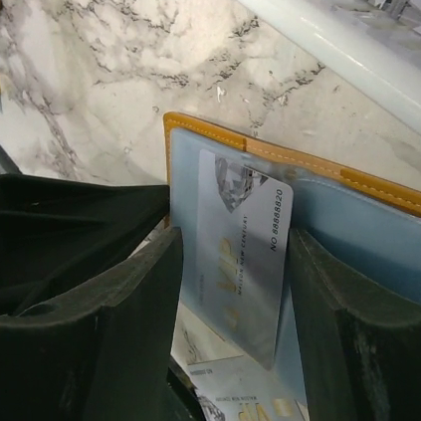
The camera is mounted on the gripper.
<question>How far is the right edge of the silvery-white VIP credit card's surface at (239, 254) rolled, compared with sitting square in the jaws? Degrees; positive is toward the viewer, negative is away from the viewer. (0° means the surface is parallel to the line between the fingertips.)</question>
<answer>44</answer>
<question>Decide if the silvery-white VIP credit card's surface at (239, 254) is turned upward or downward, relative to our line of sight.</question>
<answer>Downward</answer>
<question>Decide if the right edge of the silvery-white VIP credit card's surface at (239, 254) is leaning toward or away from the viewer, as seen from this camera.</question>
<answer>Toward the viewer</answer>
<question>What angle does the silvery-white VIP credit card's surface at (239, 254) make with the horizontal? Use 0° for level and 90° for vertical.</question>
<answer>1°</answer>
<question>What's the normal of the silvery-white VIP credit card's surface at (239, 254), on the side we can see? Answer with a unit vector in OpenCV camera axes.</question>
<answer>[-0.76, 0.26, -0.60]</answer>
